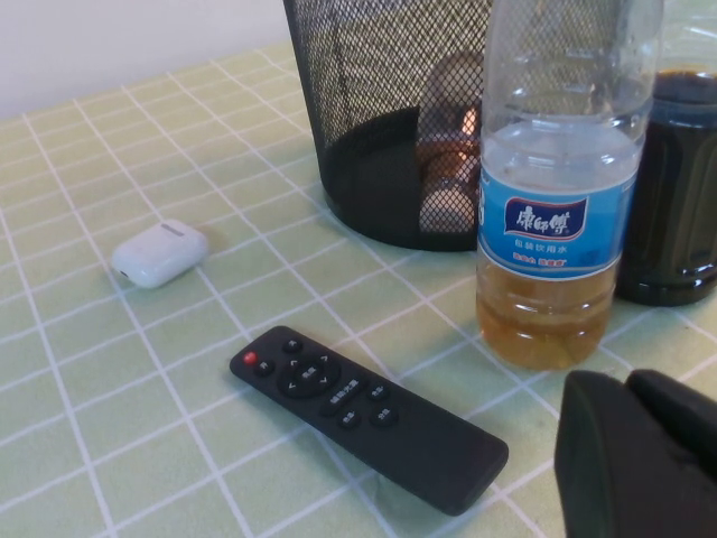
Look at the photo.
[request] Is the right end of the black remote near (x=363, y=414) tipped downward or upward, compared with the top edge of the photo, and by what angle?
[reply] 32 degrees downward
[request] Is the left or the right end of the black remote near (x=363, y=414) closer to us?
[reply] the right end
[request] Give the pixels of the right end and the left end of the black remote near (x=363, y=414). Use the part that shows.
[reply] (x=490, y=492) and (x=242, y=340)
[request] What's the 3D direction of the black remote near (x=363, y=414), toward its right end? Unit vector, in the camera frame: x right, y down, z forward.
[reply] (0.72, 0.31, -0.62)
